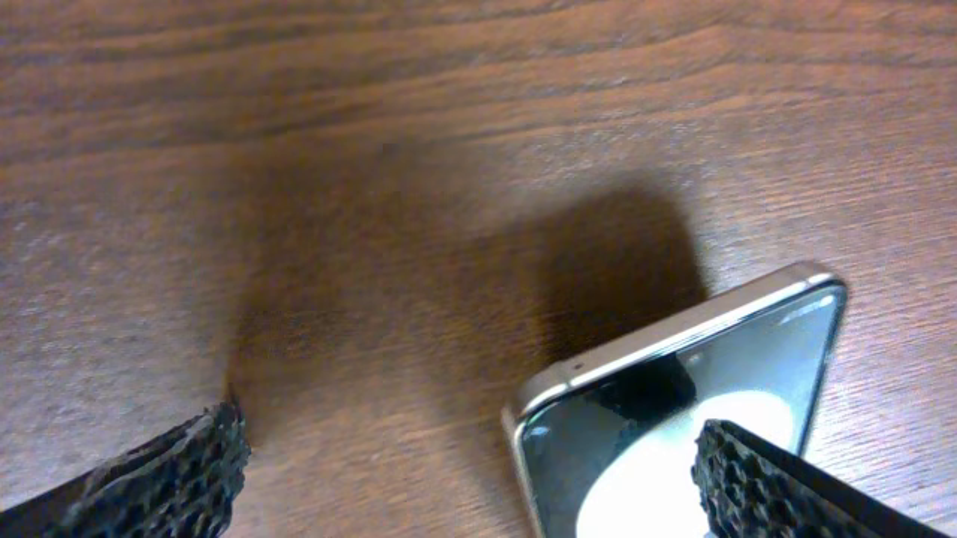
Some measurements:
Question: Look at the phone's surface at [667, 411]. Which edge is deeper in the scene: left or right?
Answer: the right edge

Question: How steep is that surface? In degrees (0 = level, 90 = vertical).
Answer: 10°

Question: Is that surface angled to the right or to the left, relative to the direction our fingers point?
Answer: to the right

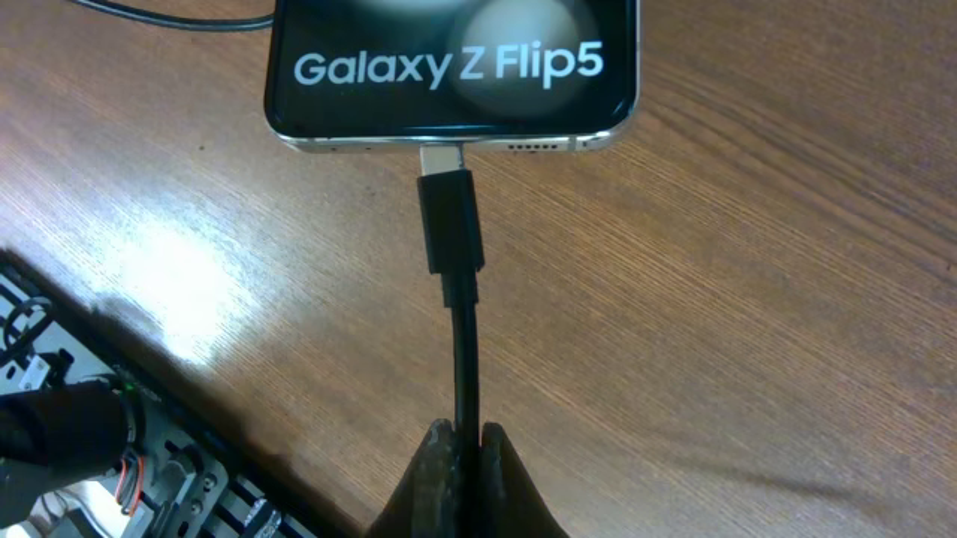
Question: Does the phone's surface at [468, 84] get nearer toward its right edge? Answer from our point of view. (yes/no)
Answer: yes

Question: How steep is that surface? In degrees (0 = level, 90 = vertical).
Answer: 4°

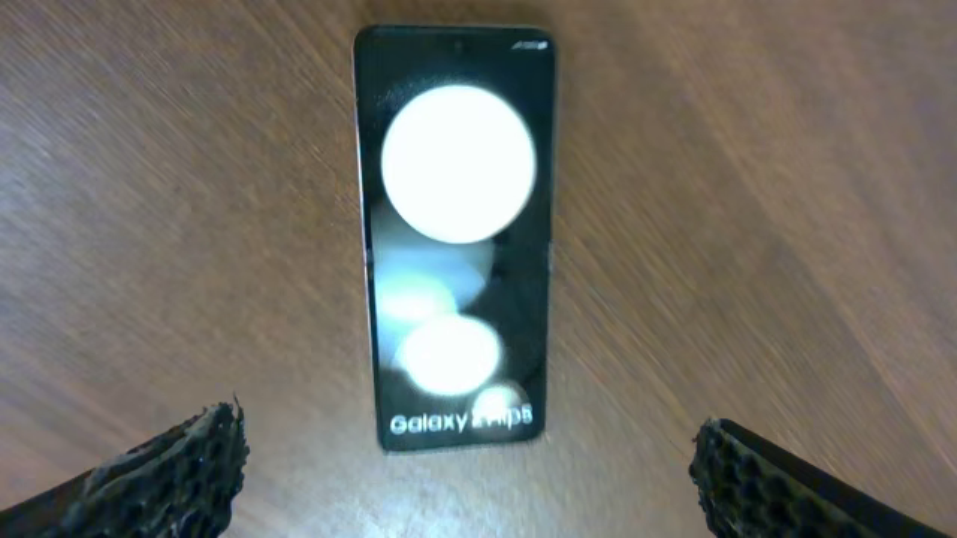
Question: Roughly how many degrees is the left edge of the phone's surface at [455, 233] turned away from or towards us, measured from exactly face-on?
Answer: towards us by 6°

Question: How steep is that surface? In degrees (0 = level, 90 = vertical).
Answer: 1°

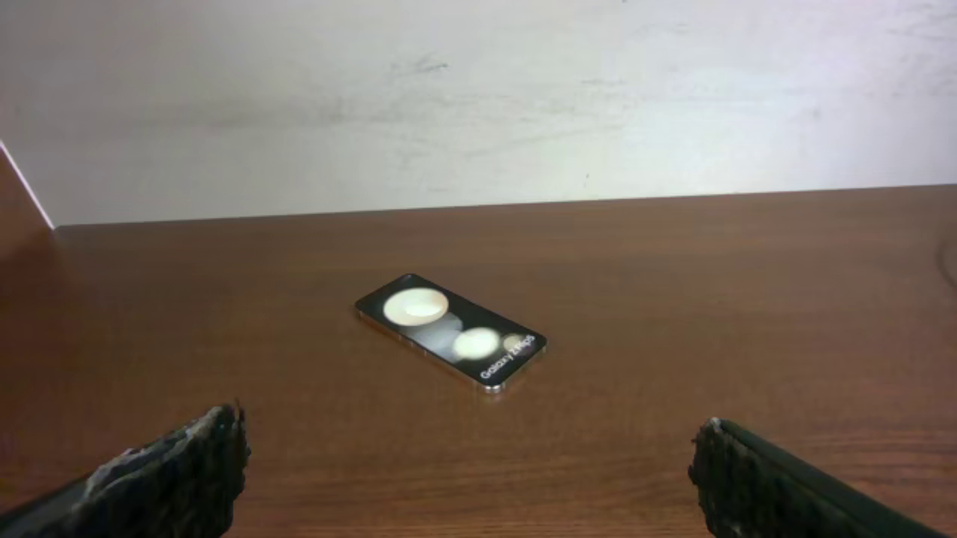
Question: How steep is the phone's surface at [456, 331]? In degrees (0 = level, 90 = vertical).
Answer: 2°

